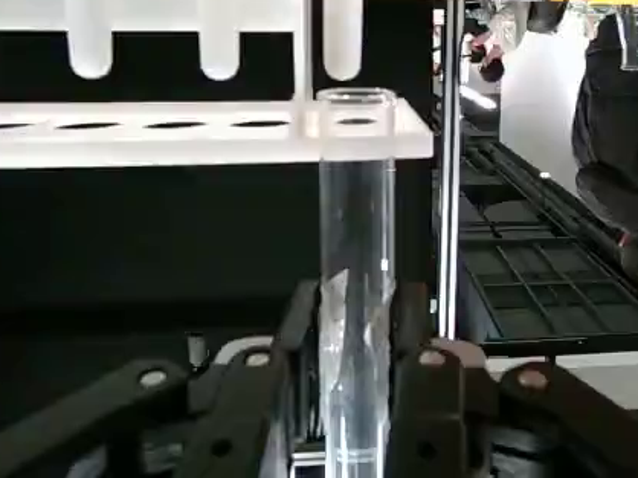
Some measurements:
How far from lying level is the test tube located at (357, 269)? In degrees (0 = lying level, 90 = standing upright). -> 83°
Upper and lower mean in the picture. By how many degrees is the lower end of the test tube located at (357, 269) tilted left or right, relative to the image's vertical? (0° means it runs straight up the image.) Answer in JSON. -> {"direction": "left", "degrees": 2}
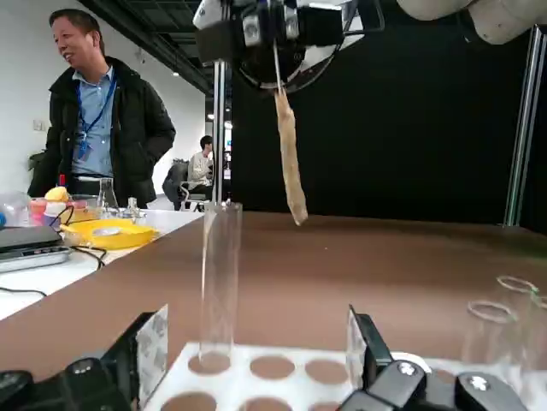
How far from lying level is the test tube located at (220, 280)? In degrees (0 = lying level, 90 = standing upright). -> 88°
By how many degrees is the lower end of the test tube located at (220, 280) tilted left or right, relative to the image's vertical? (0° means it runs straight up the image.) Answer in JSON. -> {"direction": "left", "degrees": 2}
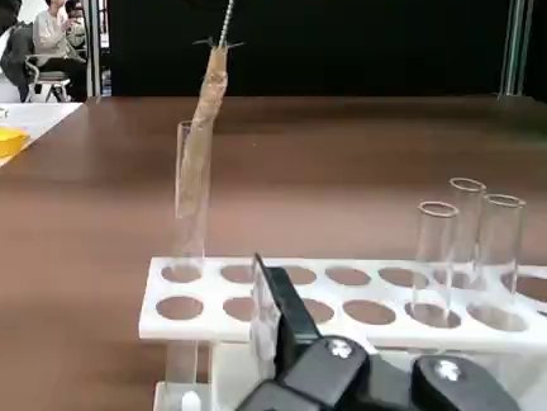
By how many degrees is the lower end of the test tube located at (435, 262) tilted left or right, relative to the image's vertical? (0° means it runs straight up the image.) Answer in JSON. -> {"direction": "left", "degrees": 4}
